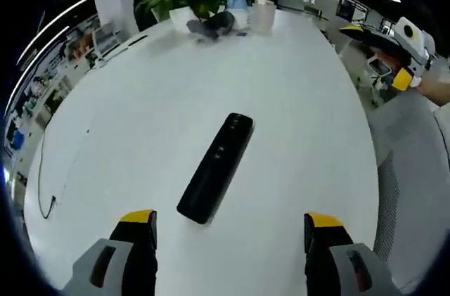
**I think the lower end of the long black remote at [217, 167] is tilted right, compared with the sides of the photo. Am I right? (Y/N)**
N

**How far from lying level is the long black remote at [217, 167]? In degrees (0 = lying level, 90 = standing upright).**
0 degrees

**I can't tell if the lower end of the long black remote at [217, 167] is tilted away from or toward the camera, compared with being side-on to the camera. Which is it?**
toward the camera

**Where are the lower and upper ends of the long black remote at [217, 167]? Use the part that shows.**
[190, 218] and [245, 115]

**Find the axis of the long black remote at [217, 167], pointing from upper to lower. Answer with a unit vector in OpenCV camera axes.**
(-0.44, 0.80, -0.40)

